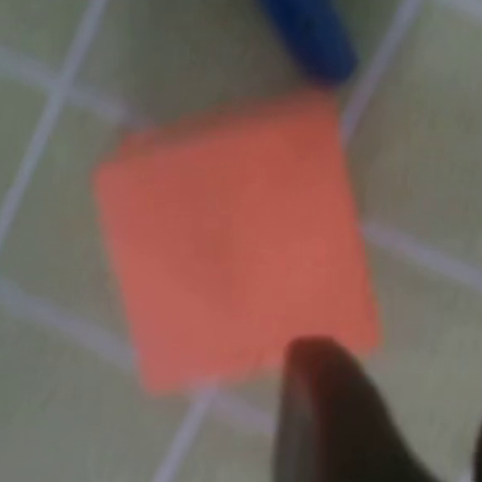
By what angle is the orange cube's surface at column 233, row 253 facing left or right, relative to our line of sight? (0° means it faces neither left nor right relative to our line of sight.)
left by 1 deg
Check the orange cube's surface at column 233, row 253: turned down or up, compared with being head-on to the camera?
down
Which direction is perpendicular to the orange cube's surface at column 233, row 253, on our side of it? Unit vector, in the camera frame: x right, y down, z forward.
x=-0.02, y=0.20, z=-0.98
